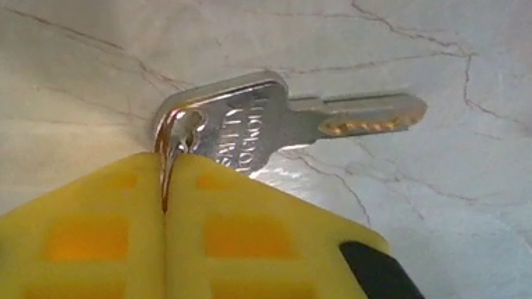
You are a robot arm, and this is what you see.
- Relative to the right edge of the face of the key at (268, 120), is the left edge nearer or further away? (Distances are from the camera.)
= Nearer.
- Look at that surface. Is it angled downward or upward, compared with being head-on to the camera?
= Downward.
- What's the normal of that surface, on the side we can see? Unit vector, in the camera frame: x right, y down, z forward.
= x=0.38, y=0.77, z=-0.51
